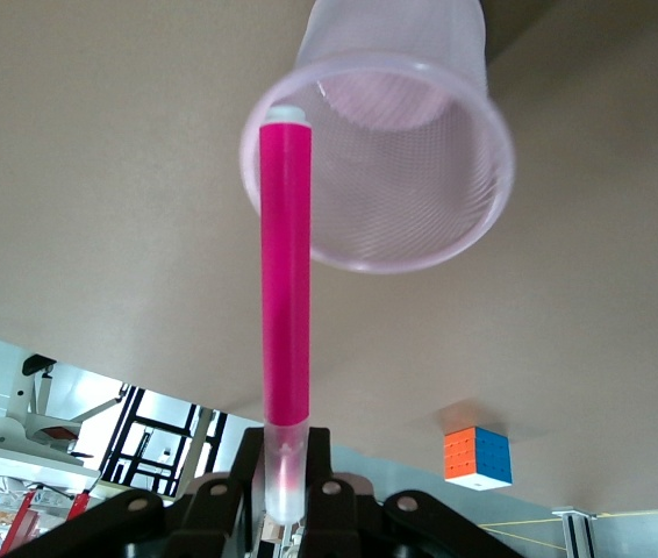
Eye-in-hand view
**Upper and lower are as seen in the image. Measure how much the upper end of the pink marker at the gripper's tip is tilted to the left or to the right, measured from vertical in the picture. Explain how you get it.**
Ends: upper 285,106; lower 285,524
Result: 0°

